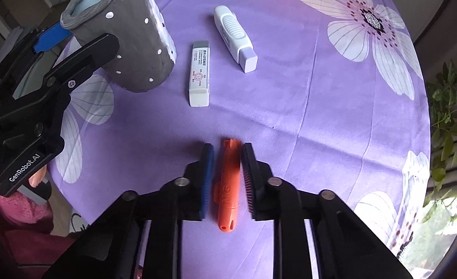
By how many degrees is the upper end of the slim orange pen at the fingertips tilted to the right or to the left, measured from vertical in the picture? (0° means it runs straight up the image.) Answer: 6 degrees right
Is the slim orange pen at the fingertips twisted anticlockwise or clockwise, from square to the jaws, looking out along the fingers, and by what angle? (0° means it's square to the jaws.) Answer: 7 degrees clockwise
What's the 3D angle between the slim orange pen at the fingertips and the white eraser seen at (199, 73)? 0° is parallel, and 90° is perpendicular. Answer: 9 degrees
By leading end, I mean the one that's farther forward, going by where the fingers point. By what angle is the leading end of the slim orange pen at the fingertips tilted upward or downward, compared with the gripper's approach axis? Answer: 49 degrees up
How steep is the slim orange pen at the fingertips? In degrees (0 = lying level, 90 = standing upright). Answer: 3 degrees
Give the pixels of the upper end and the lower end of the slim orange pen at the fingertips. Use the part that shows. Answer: (234, 139) and (224, 232)
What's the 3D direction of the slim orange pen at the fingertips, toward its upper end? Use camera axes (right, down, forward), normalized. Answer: x=0.09, y=-0.97, z=0.24
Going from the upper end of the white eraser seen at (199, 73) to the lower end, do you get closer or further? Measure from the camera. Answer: Closer
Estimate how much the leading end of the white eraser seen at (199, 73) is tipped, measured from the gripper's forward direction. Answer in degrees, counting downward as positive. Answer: -53
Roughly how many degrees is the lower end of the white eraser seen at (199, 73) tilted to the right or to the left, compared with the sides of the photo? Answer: 1 degree left
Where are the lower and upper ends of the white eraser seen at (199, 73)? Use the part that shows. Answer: (199, 106) and (201, 40)
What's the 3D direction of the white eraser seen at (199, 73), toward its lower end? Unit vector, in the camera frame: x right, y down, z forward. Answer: x=0.06, y=0.98, z=-0.18
